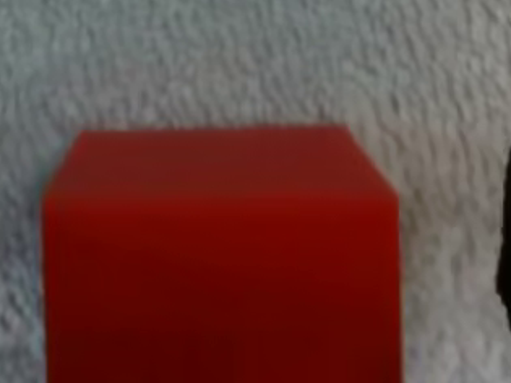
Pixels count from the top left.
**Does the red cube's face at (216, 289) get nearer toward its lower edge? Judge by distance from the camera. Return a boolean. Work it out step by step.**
Normal (right, down, forward): x=0.11, y=0.24, z=-0.96
Result: False

